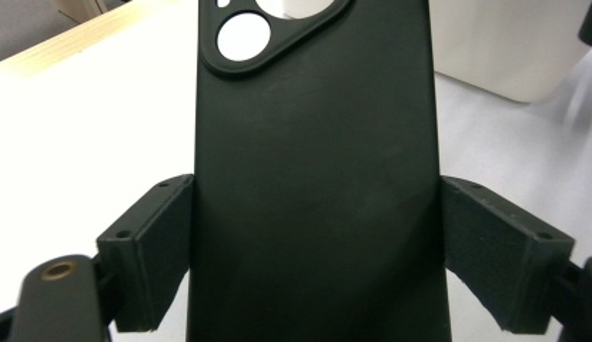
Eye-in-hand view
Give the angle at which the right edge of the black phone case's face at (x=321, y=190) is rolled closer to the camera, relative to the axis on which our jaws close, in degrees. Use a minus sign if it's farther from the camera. 1
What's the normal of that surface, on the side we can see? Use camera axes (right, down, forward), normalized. [0.00, -0.05, -1.00]
